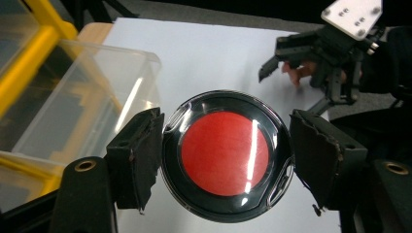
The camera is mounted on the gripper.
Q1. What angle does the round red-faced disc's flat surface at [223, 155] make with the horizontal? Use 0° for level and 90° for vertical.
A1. 6 degrees

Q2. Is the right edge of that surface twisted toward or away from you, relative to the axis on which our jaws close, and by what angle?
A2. Away from me by 2 degrees

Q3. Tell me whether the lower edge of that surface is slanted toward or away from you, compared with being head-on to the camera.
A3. Toward me

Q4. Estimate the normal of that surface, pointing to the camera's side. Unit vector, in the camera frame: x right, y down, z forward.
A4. x=0.04, y=-0.45, z=-0.89

